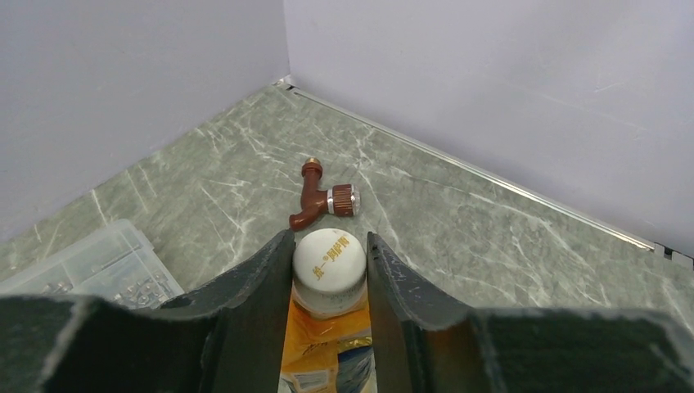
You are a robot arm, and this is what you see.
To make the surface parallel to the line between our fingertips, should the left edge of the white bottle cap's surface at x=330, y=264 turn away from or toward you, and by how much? turn it away from me by 2°
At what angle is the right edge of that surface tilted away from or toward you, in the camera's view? 0°
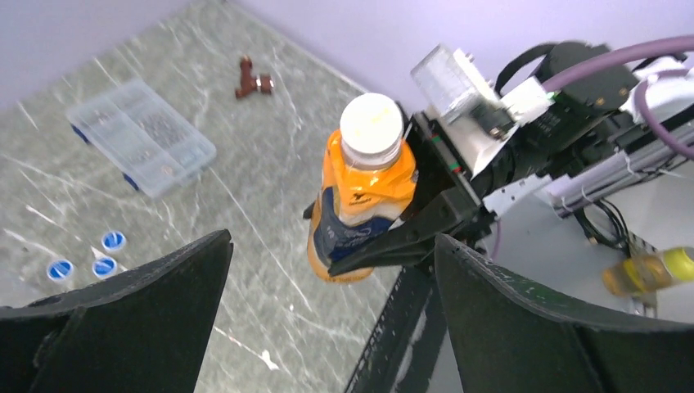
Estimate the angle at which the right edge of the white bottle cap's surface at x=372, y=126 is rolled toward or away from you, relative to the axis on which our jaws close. toward by 5°
